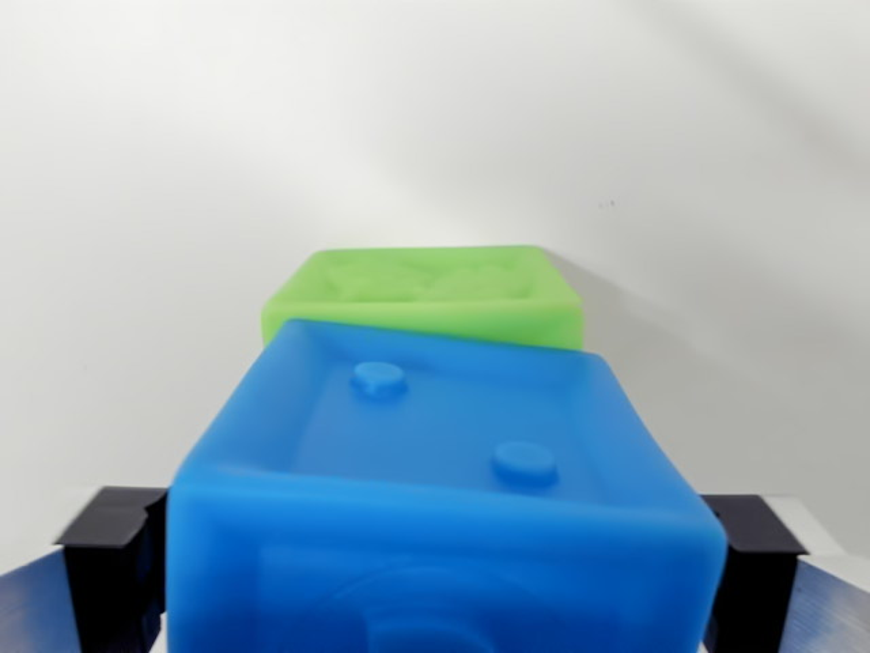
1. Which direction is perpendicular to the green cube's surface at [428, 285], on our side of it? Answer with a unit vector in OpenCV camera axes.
x=-0.02, y=-0.95, z=-0.31
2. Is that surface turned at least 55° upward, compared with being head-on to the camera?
Yes.
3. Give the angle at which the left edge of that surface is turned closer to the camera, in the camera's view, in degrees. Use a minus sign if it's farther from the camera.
-5
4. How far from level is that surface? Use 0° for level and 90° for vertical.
88°.
